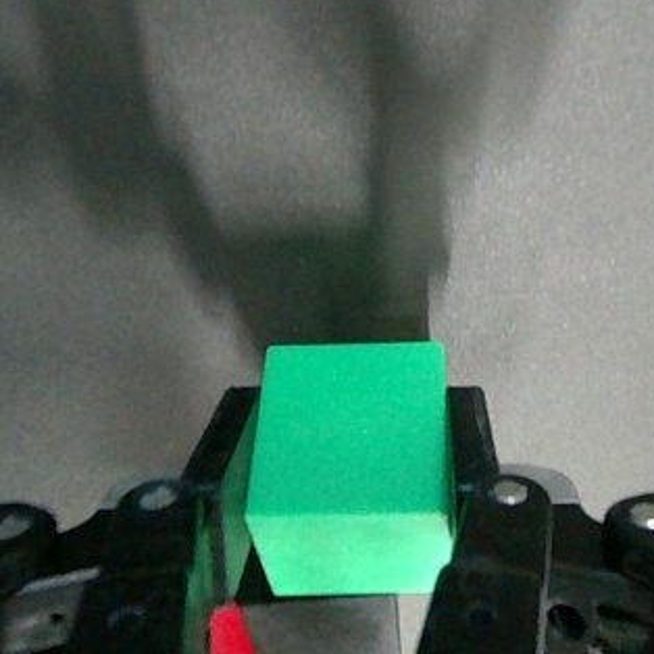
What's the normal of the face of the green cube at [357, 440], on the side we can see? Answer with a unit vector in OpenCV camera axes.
[-0.07, -0.65, -0.76]
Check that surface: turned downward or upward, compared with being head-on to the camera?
up
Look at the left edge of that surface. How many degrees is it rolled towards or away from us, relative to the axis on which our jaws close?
1 degree towards
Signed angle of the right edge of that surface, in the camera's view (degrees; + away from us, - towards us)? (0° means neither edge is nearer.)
-3
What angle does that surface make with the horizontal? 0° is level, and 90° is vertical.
88 degrees
